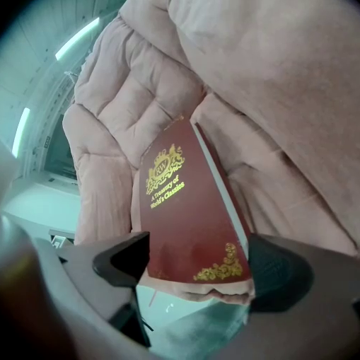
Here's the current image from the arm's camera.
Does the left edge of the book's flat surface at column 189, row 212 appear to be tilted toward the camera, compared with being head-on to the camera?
no
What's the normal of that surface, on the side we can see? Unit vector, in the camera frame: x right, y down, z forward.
x=-0.71, y=-0.26, z=-0.65
